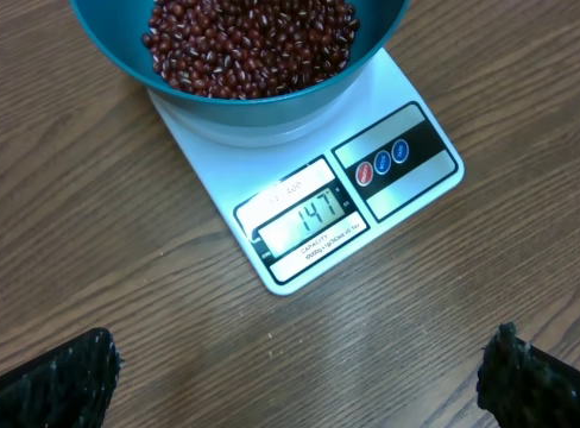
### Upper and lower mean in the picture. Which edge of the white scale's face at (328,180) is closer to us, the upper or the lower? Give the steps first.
Normal (right, down, forward): x=0.03, y=-0.14, z=-0.99
Result: the lower edge

